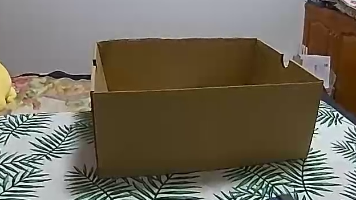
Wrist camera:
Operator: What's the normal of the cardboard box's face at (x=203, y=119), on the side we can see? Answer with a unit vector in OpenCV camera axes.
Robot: x=0.20, y=0.44, z=-0.87
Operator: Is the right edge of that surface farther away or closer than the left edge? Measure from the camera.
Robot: Farther away.
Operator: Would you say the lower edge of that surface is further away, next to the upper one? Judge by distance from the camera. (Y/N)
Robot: Y
